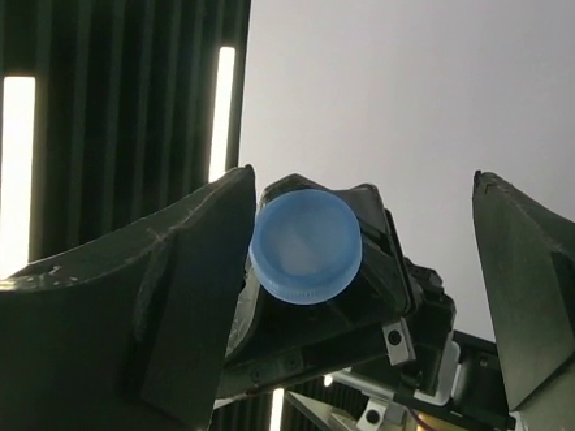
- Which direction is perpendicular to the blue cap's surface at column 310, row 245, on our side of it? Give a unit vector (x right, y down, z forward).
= (0.10, -0.01, -1.00)
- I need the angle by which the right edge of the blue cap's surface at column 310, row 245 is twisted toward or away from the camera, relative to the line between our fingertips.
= 14 degrees away from the camera
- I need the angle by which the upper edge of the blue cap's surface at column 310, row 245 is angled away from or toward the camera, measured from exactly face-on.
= 3 degrees toward the camera
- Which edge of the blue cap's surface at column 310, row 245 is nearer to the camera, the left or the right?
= The left edge
